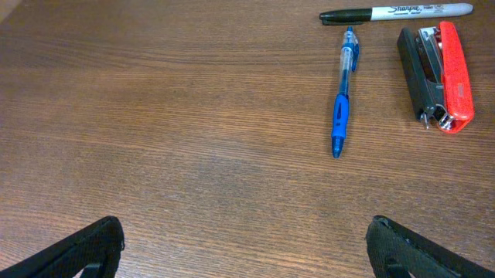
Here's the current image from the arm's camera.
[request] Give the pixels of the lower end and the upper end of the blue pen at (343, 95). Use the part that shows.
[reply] (334, 157) and (351, 26)
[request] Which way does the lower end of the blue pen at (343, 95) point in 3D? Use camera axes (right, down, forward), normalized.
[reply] x=-0.27, y=0.85, z=-0.45
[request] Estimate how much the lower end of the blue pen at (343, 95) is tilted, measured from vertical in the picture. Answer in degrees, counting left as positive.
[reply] 7
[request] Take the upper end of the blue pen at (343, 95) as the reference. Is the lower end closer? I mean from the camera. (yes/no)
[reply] Yes.
